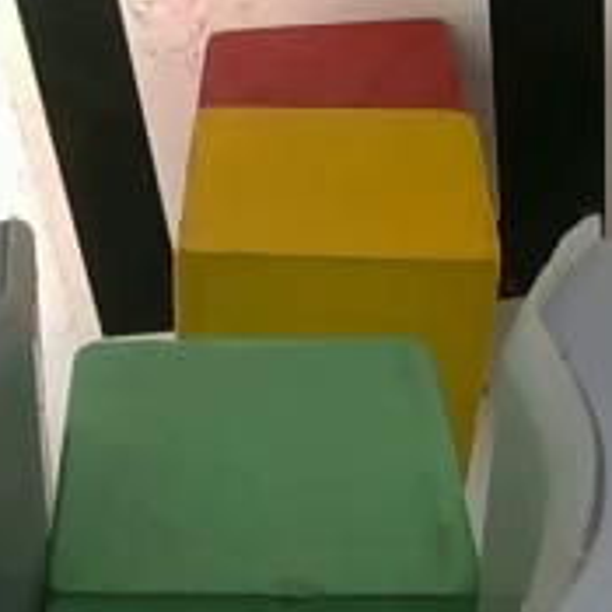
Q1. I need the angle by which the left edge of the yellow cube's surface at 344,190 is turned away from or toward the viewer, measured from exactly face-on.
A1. 0 degrees.

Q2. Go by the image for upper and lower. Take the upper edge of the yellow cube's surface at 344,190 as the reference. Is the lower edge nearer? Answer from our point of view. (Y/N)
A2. Y

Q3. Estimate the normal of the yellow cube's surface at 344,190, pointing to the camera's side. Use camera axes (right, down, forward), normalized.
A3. [-0.01, -0.79, -0.61]

